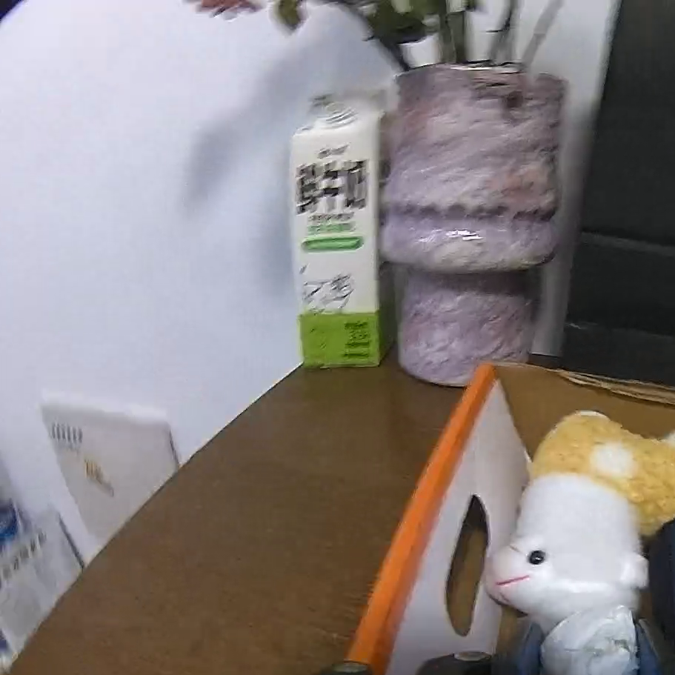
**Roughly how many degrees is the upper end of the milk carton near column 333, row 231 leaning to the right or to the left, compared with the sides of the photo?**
Left by 1°.

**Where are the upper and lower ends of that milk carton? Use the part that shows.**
column 335, row 93 and column 342, row 370

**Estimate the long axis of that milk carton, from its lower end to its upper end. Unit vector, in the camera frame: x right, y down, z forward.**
[-0.11, -0.94, -0.31]

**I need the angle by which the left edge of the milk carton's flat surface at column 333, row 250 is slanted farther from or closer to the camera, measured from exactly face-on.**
Farther by 21°.

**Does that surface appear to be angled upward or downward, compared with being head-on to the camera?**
Down.

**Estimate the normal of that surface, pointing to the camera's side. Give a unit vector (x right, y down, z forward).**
[-0.33, 0.34, -0.88]

